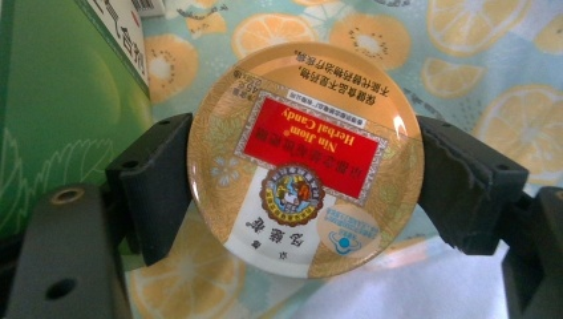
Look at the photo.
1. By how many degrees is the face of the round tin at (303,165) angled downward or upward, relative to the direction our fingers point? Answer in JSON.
{"direction": "up", "degrees": 22}
